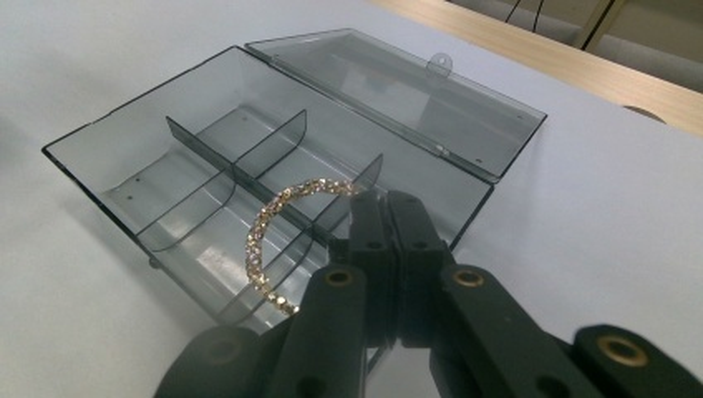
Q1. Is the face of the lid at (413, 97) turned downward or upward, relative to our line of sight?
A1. Up

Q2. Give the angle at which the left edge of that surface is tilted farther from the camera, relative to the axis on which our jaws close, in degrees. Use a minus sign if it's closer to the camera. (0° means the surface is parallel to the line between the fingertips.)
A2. -2

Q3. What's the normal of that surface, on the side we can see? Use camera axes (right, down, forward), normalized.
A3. (0.04, -0.59, -0.81)

